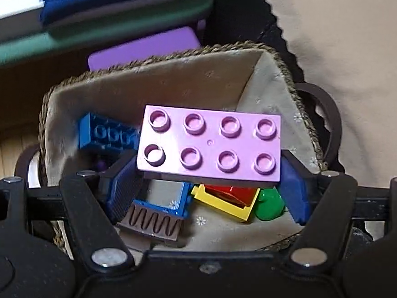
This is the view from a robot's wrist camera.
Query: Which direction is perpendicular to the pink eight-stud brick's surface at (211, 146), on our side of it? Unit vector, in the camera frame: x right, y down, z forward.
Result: (-0.03, -0.31, -0.95)
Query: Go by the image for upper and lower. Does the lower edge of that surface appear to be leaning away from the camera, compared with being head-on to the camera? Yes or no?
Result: no
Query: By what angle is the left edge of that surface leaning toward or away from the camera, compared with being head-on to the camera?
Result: 0°
